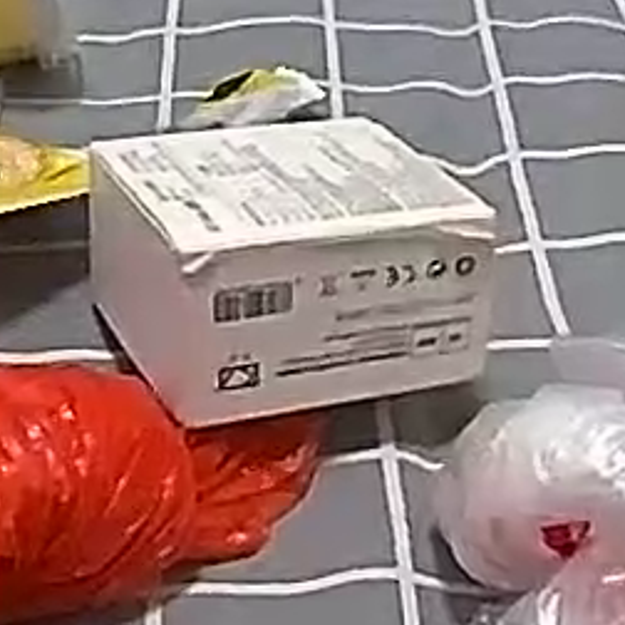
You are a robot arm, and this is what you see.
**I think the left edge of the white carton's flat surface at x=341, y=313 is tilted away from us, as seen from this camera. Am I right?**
no

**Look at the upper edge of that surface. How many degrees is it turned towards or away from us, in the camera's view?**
towards by 25 deg

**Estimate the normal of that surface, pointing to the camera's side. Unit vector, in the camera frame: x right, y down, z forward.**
[0.38, 0.39, -0.84]

